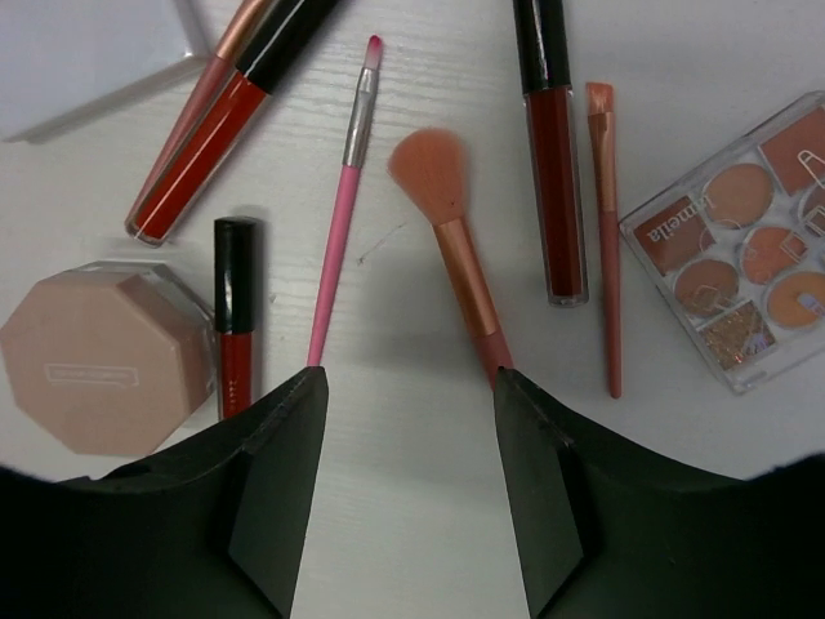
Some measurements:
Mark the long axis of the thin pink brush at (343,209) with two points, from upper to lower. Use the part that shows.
(377,36) and (312,366)
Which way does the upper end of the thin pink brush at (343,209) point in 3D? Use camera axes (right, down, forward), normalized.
[0.23, -0.91, -0.34]
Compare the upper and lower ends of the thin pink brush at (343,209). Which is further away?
lower
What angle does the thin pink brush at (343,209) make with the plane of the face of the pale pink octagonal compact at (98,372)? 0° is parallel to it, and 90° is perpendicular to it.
0 deg
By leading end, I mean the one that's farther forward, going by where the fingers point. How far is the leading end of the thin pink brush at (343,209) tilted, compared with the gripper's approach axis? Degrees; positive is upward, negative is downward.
61
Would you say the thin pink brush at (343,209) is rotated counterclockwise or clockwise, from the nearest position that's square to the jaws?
CW
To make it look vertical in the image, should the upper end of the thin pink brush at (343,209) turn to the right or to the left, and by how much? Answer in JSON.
{"turn": "left", "degrees": 11}
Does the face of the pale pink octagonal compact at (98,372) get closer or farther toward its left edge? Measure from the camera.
farther
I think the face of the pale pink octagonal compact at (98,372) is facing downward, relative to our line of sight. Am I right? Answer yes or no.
yes
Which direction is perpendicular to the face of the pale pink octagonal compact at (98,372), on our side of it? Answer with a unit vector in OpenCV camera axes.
[-0.08, 0.33, -0.94]
